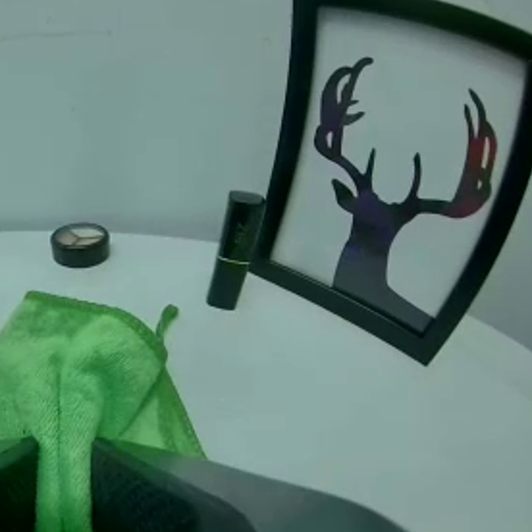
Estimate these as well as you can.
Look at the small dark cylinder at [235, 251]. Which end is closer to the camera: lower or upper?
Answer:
the upper end
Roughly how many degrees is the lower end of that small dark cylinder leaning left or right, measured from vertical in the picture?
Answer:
14 deg left
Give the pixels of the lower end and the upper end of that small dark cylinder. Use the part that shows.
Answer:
[219, 308] and [248, 192]
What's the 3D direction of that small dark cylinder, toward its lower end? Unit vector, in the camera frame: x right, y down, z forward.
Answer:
(-0.28, 0.88, 0.38)
